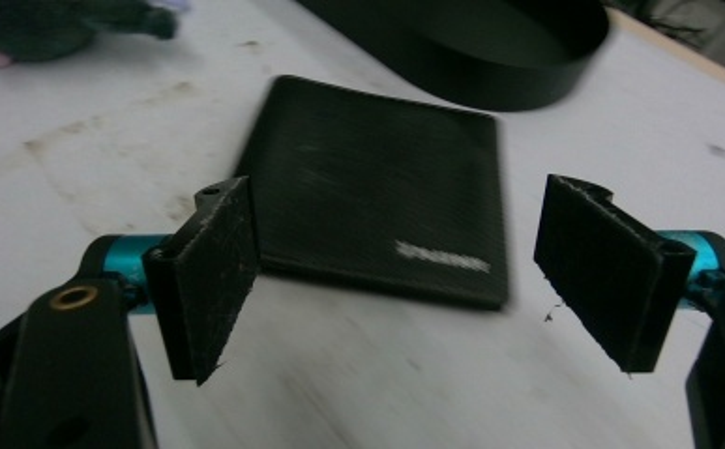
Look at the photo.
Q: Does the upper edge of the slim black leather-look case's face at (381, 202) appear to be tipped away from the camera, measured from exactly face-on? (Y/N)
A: Y
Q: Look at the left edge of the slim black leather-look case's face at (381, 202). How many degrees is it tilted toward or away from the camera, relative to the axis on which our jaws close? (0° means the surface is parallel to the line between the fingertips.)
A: toward by 7°
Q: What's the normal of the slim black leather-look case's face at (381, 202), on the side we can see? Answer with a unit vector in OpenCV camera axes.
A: [0.12, -0.54, -0.83]
